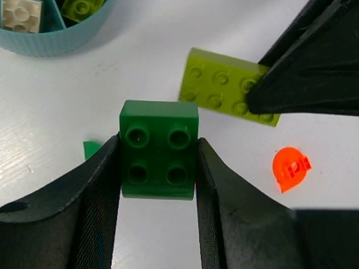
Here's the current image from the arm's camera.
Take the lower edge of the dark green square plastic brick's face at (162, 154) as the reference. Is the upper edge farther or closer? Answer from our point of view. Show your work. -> Normal (right, down, forward): (0.06, 0.30, -0.95)
Result: closer
